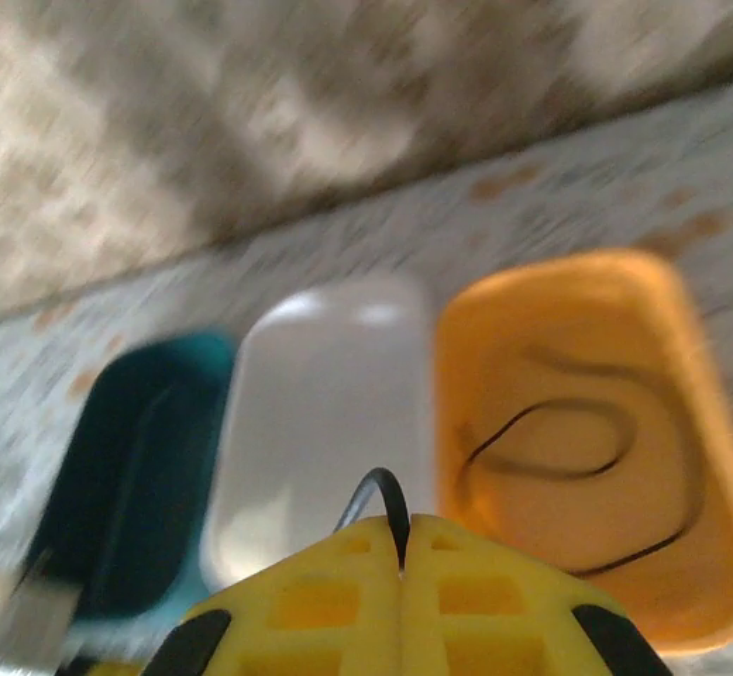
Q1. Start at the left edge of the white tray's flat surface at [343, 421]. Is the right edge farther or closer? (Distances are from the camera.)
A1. Closer

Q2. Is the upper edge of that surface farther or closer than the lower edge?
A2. Farther

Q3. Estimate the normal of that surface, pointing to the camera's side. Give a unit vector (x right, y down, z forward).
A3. x=-0.41, y=-0.53, z=-0.74

